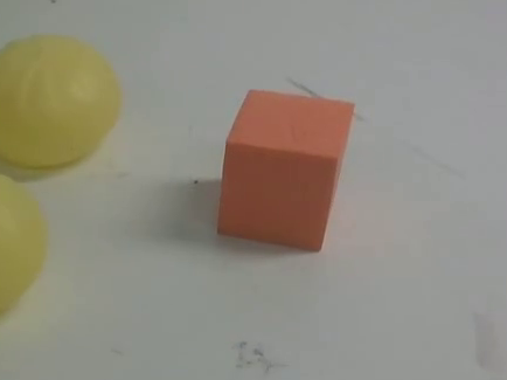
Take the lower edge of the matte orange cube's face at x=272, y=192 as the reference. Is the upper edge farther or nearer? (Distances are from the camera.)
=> Nearer.
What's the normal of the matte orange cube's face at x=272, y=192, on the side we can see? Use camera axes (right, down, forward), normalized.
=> x=-0.18, y=0.54, z=-0.82
